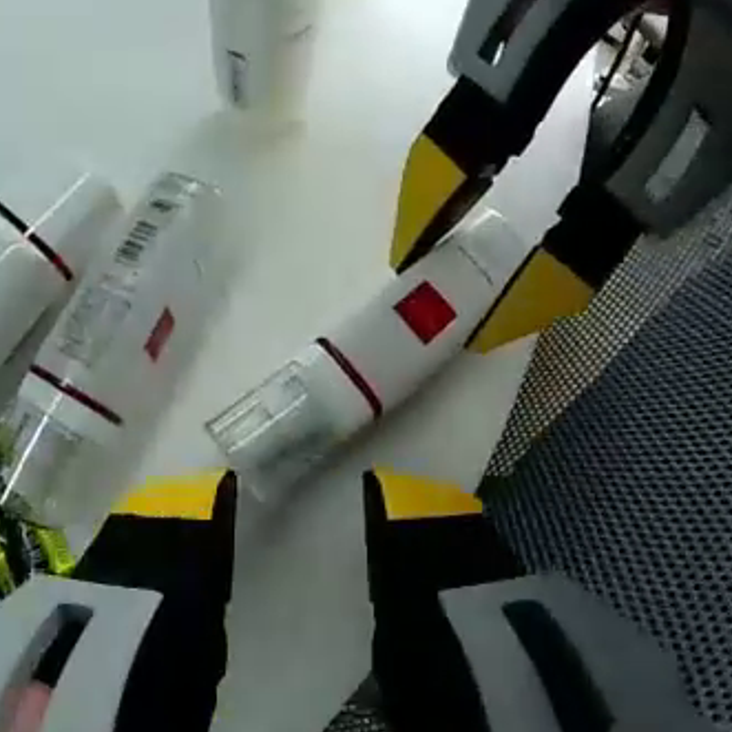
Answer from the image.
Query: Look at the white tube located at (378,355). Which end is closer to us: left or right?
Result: the left end
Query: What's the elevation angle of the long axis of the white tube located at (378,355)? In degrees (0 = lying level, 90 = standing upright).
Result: 2°
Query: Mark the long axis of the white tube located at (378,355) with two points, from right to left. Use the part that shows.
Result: (514,230) and (233,469)
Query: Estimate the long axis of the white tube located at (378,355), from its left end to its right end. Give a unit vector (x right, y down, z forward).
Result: (0.73, -0.61, 0.32)
